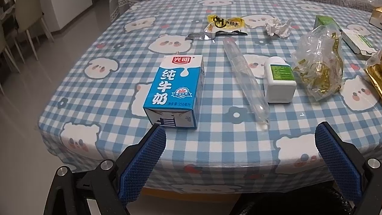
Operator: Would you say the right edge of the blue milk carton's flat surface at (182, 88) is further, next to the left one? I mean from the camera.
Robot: No.
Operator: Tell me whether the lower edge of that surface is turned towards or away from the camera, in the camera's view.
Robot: Towards.
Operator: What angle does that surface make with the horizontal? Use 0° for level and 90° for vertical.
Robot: 2°.
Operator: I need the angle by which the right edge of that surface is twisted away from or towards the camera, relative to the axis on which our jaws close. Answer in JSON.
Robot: {"direction": "away", "degrees": 1}
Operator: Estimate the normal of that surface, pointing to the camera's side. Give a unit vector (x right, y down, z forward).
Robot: (-0.16, -0.65, -0.74)
